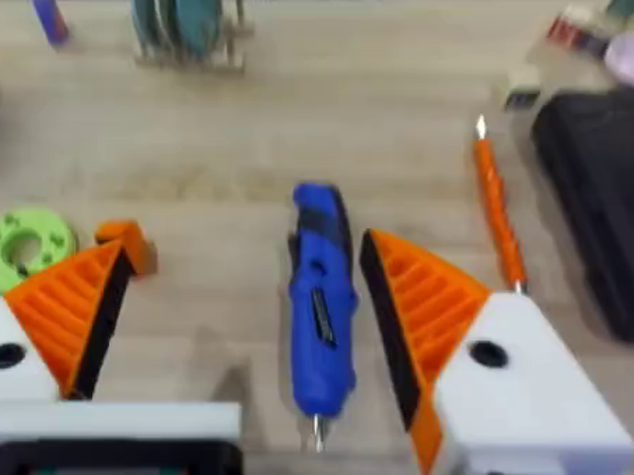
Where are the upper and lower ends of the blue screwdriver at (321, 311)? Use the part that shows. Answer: (322, 182) and (320, 451)
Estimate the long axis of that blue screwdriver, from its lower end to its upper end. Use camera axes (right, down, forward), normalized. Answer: x=0.01, y=-0.87, z=0.49
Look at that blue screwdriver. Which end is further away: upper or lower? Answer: Upper
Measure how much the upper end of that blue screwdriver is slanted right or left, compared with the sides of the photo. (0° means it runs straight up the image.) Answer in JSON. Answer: {"direction": "none", "degrees": 0}
